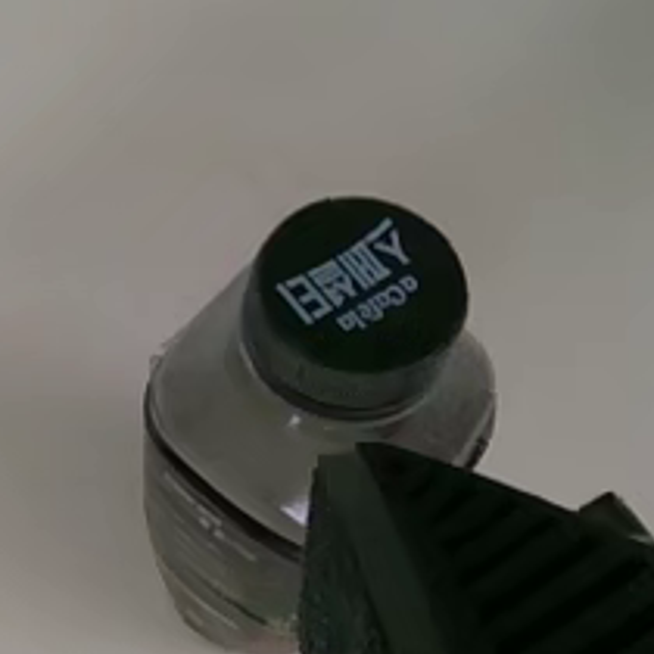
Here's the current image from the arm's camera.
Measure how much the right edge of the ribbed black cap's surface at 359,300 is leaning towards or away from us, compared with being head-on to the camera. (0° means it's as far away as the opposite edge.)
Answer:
11 deg away
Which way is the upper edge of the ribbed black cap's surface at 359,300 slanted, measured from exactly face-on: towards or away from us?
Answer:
away
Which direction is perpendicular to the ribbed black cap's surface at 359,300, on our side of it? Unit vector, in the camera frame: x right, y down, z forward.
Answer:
x=0.15, y=-0.46, z=-0.87
